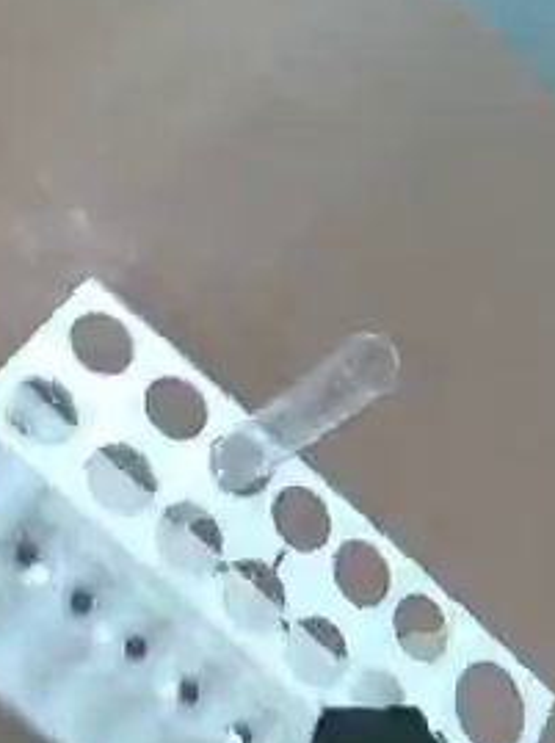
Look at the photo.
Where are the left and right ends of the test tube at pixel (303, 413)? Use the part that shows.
(215, 479) and (394, 346)
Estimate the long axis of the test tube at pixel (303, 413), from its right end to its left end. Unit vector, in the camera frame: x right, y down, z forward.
[-0.45, 0.39, 0.80]
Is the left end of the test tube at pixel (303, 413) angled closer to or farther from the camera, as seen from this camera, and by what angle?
54° farther.
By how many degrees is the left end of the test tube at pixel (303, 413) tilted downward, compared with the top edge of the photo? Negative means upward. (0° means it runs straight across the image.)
37
